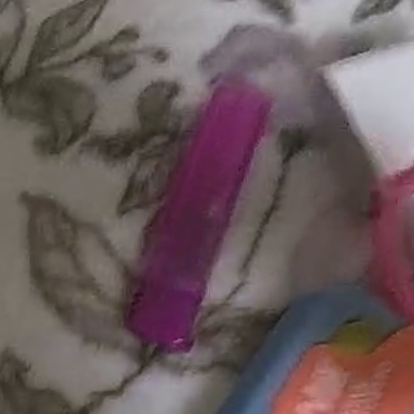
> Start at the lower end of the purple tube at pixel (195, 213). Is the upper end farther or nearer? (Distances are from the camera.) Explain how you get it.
Ends: upper (247, 83); lower (151, 345)
Axis, lower to upper (right, down, forward): [0.33, -0.86, 0.40]
Result: Farther.
